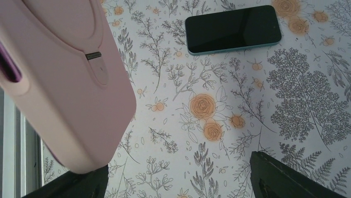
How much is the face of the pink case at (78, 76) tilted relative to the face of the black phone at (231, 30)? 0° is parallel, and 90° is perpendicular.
83°.
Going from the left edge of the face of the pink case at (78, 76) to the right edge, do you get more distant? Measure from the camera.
Yep.
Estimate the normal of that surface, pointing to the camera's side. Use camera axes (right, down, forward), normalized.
[0.95, -0.23, -0.19]
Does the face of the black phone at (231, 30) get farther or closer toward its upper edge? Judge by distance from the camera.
Farther.
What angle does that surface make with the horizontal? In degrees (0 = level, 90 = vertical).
1°.
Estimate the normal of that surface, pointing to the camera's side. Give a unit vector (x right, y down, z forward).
[-0.12, -0.24, -0.96]
